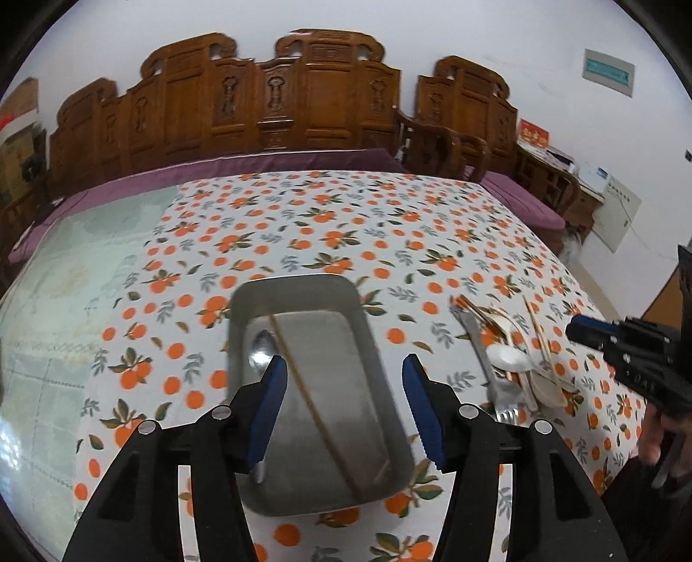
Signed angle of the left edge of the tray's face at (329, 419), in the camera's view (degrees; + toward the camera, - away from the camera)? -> 3
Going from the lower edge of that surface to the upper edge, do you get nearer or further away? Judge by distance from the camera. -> Further away.
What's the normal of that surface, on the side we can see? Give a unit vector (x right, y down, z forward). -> (0.11, -0.71, -0.69)
